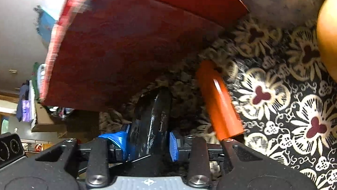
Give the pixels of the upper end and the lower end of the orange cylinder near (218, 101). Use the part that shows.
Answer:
(203, 60) and (231, 142)
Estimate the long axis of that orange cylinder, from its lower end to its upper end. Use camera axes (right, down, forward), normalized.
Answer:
(-0.21, -0.87, 0.45)
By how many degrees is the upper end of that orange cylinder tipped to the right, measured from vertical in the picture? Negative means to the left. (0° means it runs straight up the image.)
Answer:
-19
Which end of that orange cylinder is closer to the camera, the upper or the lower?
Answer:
the lower end
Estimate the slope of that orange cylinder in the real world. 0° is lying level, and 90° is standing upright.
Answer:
3°
